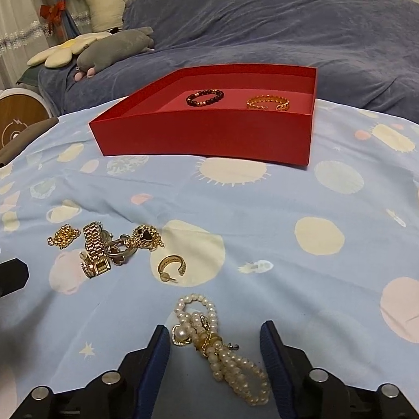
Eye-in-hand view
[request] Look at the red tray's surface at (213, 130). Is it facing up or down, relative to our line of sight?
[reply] Down.
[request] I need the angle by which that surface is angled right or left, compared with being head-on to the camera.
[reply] 23° left.
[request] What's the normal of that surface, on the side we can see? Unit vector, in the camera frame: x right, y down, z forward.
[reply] (-0.36, 0.69, -0.63)
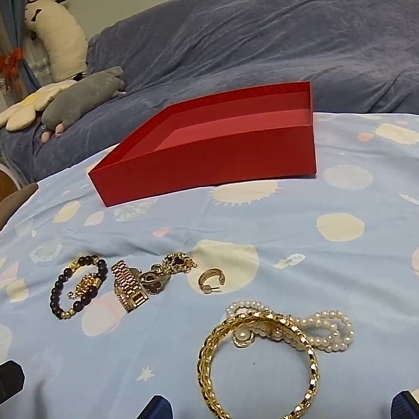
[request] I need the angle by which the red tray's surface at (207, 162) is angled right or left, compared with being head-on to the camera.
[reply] 16° left.
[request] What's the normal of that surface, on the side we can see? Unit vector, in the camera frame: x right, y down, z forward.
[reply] (-0.23, 0.59, -0.77)
